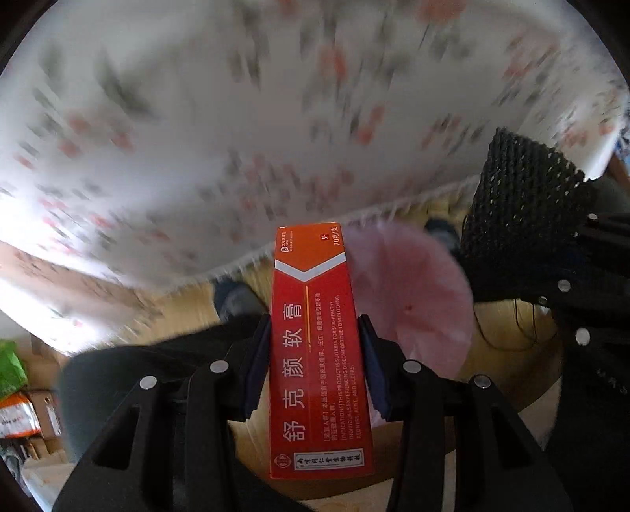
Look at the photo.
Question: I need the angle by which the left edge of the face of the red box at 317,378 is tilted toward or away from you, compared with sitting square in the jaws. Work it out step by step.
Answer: Normal (right, down, forward): [-0.09, -0.68, -0.73]
Line between the fingertips: [1.00, 0.01, 0.03]
Result: 7° away from me

